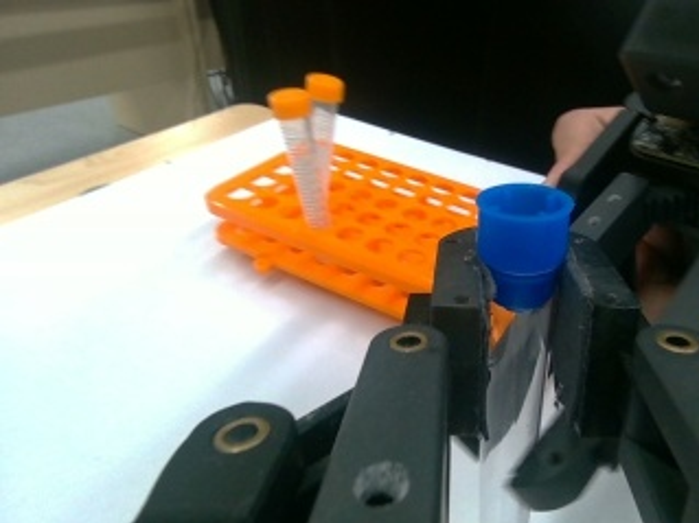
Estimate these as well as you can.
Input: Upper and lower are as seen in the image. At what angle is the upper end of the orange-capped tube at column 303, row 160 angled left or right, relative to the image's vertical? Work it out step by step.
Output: Ends: upper column 285, row 89; lower column 320, row 227
Result: 14 degrees left
